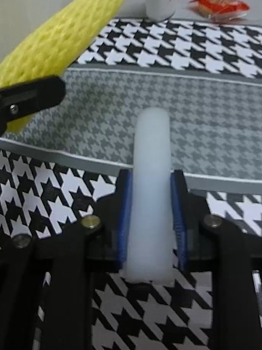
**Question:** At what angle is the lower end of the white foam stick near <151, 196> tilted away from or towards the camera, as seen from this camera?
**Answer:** towards by 26°

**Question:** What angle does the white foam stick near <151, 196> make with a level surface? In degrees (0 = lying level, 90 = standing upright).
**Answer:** 0°

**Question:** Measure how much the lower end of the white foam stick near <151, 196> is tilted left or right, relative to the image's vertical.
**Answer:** left by 1°

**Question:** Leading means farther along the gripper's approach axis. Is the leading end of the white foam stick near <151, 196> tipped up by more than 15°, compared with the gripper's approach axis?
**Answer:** yep

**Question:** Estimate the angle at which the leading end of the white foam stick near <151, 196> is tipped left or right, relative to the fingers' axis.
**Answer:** right by 1°

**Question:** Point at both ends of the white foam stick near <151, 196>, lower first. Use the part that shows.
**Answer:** <150, 283> and <152, 108>

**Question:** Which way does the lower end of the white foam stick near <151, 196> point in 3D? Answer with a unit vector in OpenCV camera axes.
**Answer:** x=-0.06, y=0.88, z=-0.46

